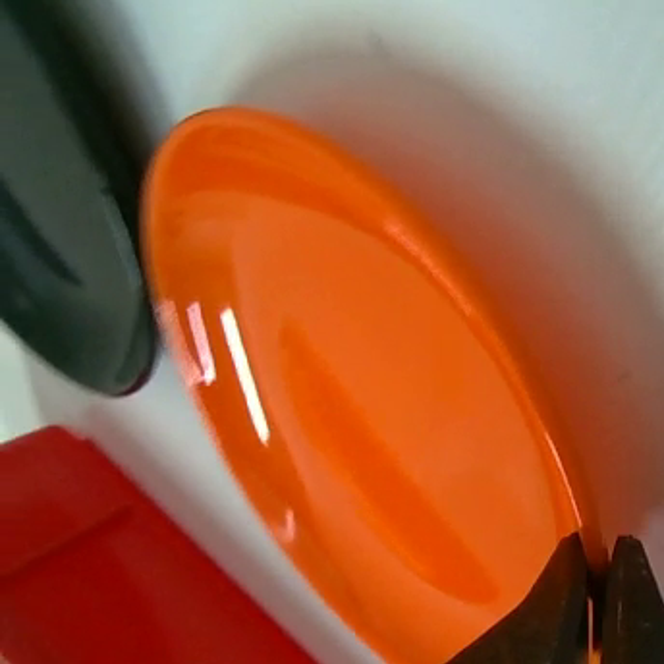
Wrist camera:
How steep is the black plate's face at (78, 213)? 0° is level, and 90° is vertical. 2°.
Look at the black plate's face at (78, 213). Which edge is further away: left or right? The left edge.
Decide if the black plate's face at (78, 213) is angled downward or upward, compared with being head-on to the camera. Downward.
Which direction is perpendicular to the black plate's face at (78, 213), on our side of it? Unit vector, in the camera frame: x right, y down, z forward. x=-0.77, y=0.41, z=-0.48
